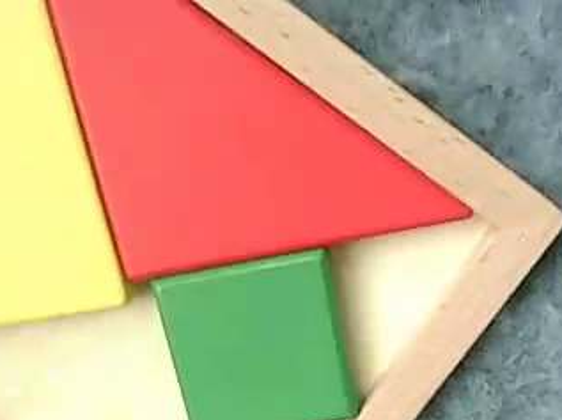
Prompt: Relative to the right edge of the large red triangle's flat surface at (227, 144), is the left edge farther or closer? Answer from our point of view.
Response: Farther.

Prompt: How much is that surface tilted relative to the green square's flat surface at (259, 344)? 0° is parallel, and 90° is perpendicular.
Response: 2°.

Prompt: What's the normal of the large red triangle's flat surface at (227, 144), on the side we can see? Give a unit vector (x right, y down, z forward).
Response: (-0.13, 0.09, -0.99)

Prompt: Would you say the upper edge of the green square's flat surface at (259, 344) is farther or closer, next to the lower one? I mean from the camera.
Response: Closer.

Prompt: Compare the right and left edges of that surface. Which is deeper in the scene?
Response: The left edge.

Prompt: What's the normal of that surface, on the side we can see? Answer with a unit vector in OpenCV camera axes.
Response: (-0.15, 0.12, -0.98)

